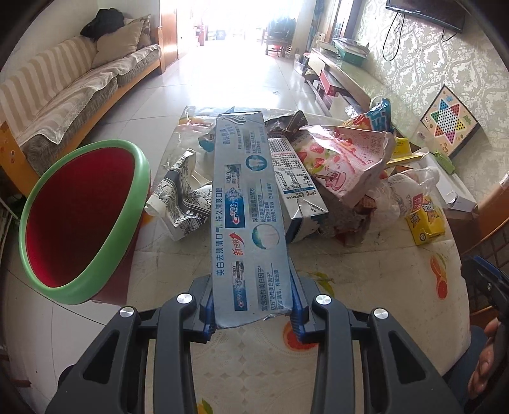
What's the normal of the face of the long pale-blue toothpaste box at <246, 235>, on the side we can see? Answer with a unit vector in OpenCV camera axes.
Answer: x=0.09, y=-0.48, z=-0.87
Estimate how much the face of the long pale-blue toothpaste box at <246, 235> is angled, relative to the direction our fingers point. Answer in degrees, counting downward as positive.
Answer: -42
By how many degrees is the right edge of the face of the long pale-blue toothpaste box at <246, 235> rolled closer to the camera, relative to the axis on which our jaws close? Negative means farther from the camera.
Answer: -5
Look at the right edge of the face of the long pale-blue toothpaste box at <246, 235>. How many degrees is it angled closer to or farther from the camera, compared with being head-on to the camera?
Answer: Farther from the camera by 3 degrees
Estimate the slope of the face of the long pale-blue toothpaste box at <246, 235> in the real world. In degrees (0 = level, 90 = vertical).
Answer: 5 degrees
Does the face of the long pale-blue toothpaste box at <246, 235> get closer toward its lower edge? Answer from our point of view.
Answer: Yes
